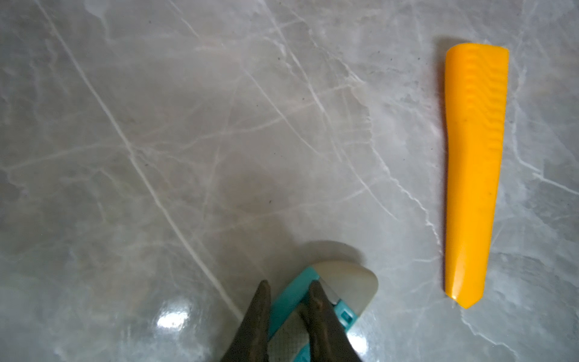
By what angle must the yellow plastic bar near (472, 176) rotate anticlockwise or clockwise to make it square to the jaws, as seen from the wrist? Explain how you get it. Ends: upper (481, 37); lower (464, 307)
Axis, lower to upper (right, down, forward): x=0.03, y=-1.00, z=-0.05
Fingers: x=-0.01, y=-0.46, z=0.89
Result: Turn it anticlockwise by 2°.
